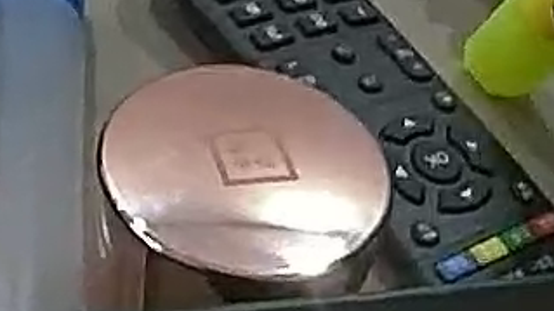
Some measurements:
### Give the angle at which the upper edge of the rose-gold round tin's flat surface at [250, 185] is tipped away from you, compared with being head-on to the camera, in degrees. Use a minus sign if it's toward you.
43

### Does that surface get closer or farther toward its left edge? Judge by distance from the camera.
Closer.

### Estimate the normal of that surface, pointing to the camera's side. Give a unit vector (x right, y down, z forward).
[0.20, -0.69, -0.69]

